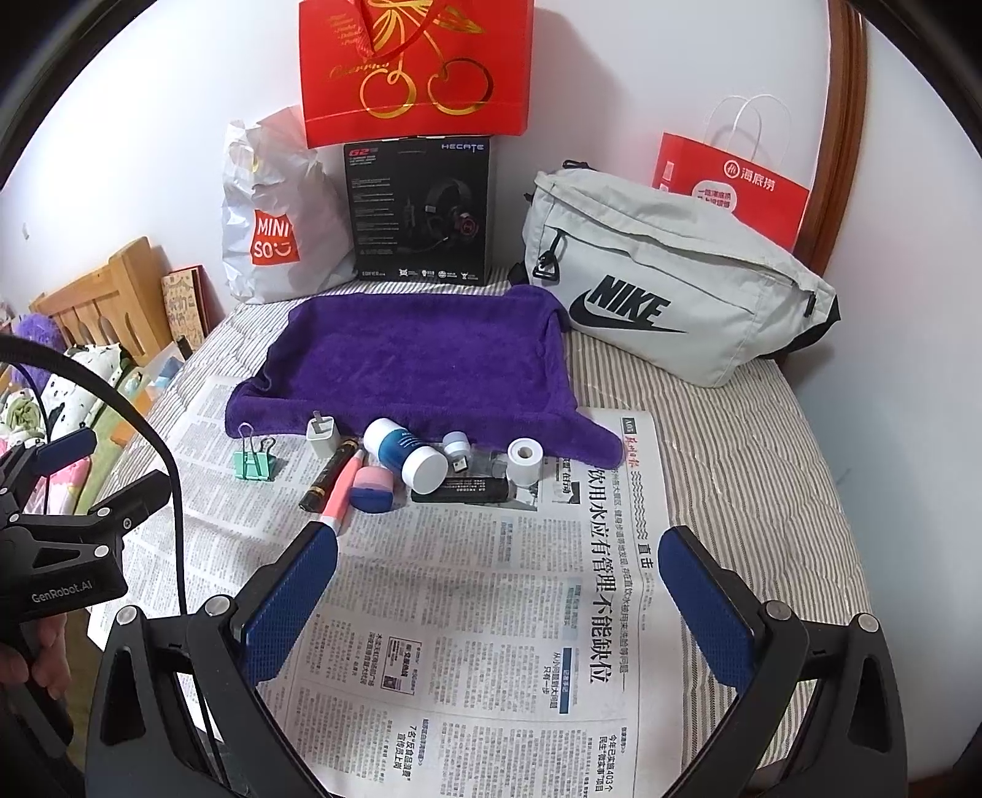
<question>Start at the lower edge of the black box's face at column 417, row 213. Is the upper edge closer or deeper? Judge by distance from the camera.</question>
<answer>Closer</answer>
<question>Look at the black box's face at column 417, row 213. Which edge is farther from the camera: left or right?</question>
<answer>Left</answer>
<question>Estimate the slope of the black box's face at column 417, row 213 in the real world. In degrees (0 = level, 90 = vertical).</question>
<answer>89 degrees</answer>
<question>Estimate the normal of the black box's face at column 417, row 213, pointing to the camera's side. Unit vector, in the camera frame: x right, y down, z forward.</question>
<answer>x=-0.12, y=0.70, z=-0.70</answer>
